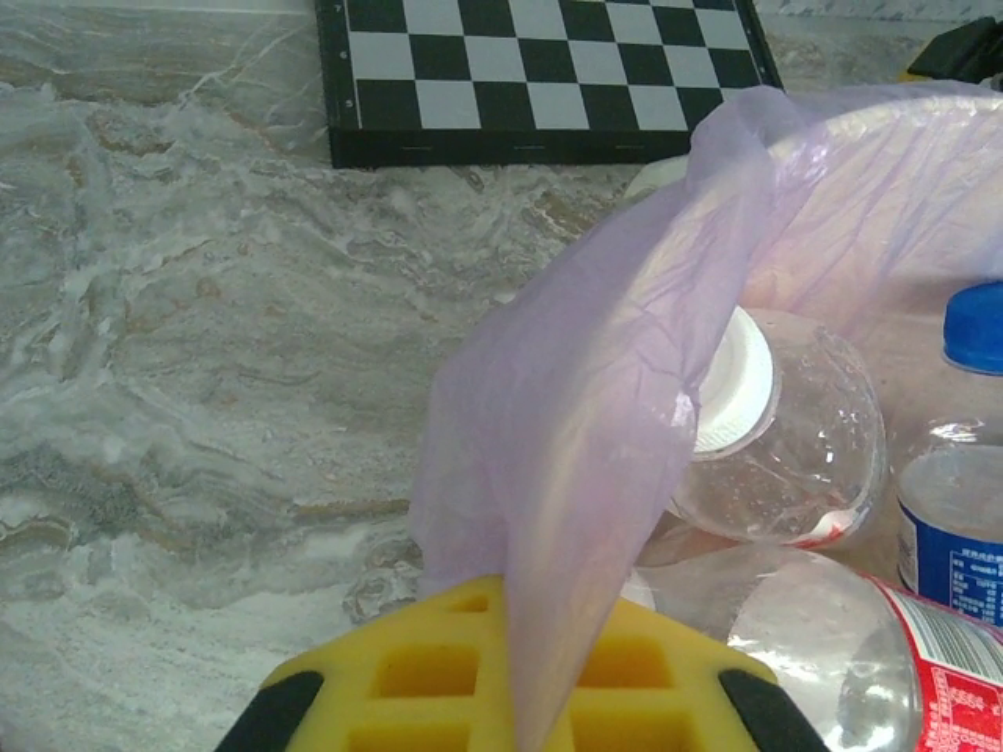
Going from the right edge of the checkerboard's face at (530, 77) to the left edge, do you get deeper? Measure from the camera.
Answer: No
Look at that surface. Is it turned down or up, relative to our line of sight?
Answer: Up
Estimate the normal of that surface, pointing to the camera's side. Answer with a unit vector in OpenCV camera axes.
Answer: [0.21, -0.29, -0.93]
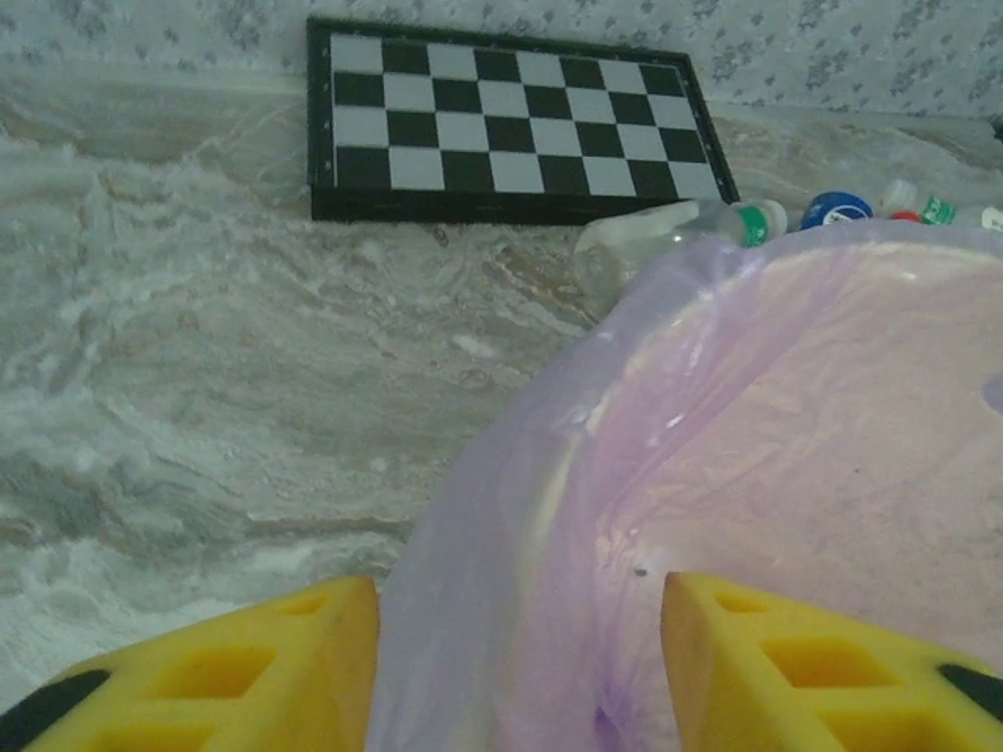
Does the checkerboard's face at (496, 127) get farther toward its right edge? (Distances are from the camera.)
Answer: Yes
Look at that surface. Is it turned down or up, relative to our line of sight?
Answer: Up
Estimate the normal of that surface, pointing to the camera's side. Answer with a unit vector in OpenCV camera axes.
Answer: [0.20, -0.40, -0.89]
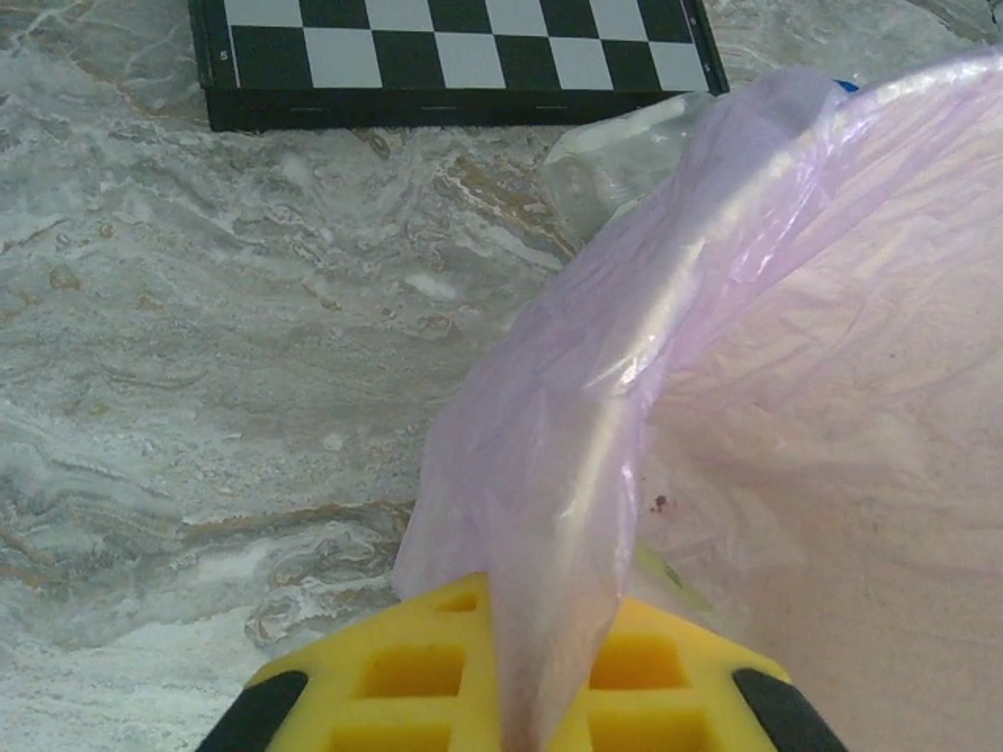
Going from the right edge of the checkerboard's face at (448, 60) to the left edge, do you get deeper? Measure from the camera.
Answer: No
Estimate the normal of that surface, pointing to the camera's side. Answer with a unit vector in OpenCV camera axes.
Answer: [0.29, -0.20, -0.93]
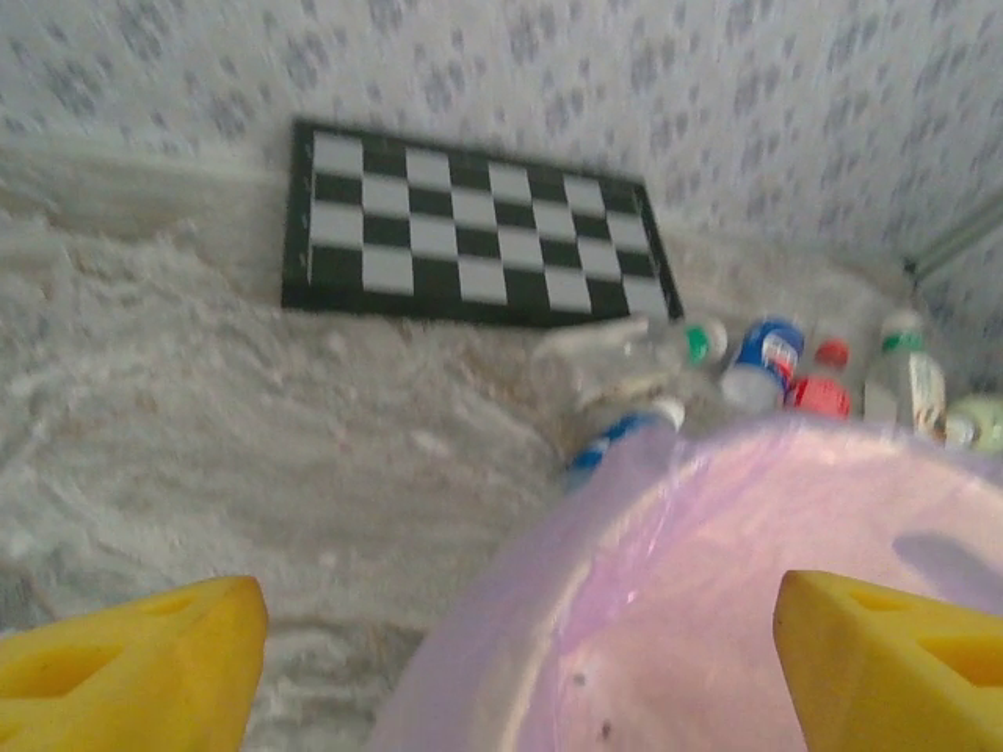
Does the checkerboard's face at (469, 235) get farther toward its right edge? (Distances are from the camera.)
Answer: Yes
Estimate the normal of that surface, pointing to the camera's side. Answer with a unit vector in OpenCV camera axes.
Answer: [0.31, -0.47, -0.82]
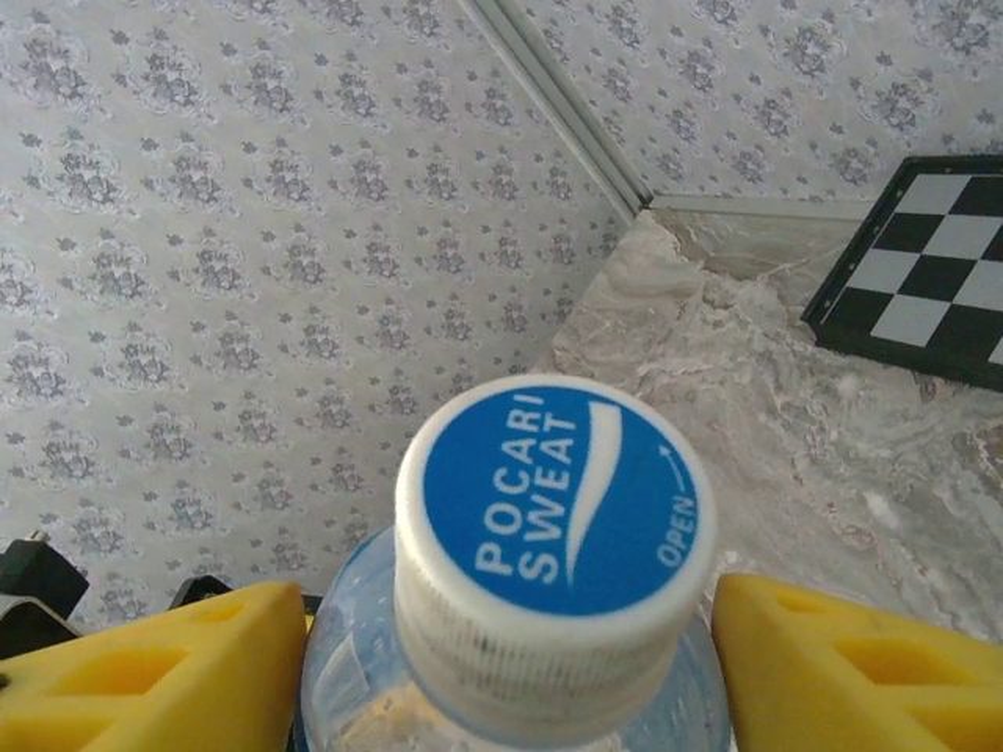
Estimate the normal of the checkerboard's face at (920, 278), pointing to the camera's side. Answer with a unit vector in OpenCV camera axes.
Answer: [-0.63, -0.52, -0.58]
